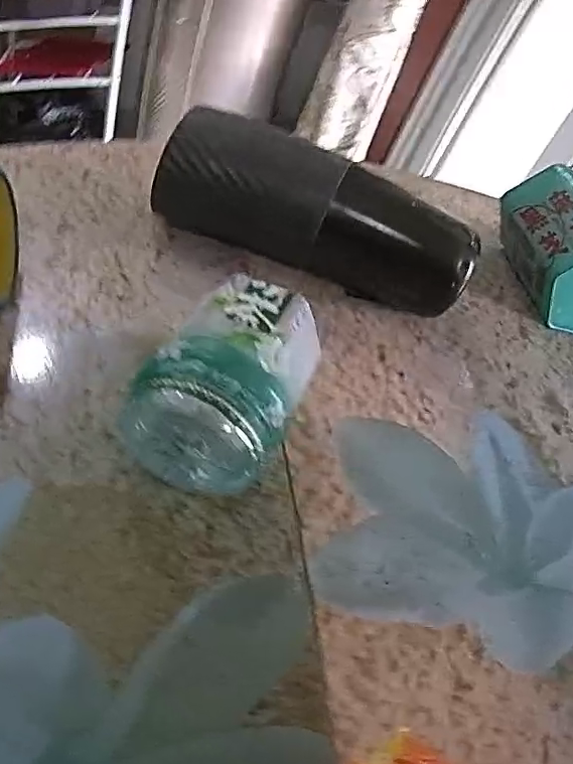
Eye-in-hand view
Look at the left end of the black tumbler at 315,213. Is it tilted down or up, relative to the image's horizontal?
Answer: Up.
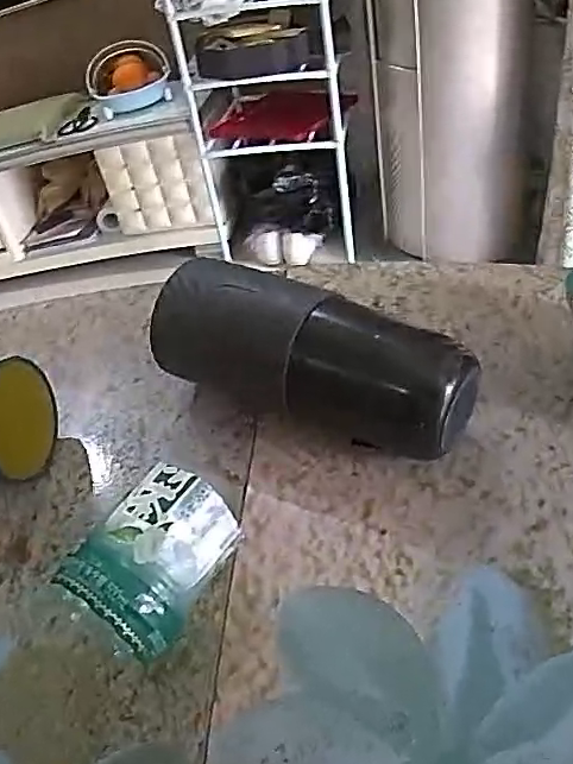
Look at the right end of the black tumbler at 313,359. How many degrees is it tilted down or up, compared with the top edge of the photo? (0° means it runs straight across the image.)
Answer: 20° down.
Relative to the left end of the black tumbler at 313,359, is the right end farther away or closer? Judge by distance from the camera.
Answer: Closer.
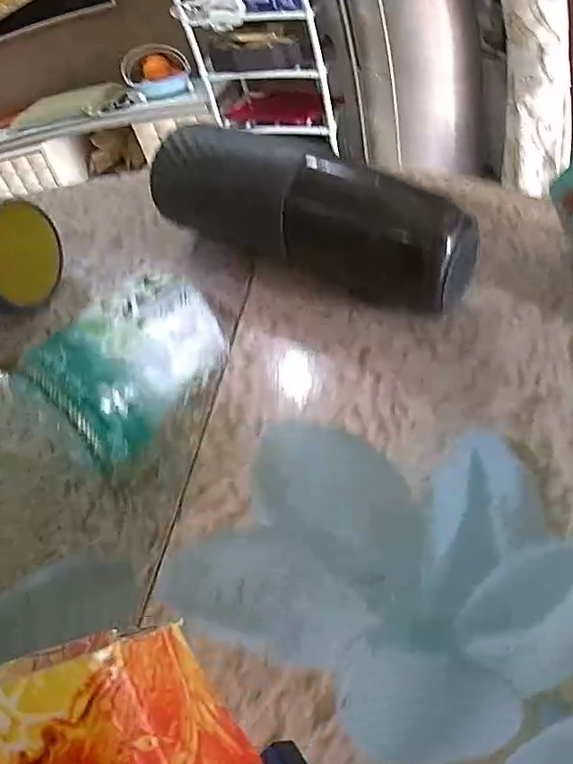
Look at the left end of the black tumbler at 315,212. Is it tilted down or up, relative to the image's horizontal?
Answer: Up.
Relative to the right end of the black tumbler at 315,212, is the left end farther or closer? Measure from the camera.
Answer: Farther.
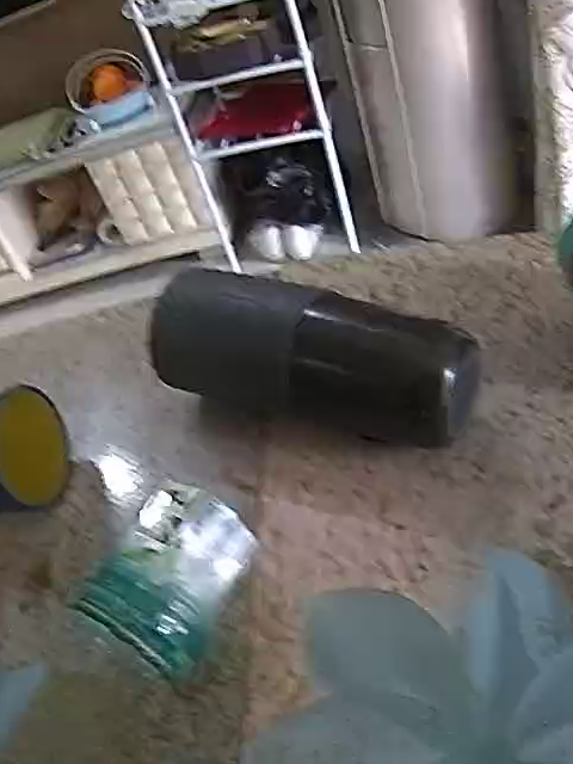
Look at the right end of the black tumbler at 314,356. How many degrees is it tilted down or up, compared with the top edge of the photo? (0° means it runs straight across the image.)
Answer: 14° down.
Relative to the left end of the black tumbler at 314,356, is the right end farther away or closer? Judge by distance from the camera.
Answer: Closer.
